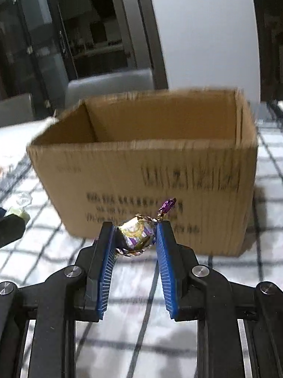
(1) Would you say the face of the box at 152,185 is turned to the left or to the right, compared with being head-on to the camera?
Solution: To the left
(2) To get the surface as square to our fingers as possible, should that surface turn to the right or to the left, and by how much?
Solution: Turn it to the right by 19°
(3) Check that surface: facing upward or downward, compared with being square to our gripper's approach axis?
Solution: Downward
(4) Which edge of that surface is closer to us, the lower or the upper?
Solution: The upper edge
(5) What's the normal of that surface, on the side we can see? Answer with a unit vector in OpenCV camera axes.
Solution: x=-0.29, y=0.66, z=-0.69
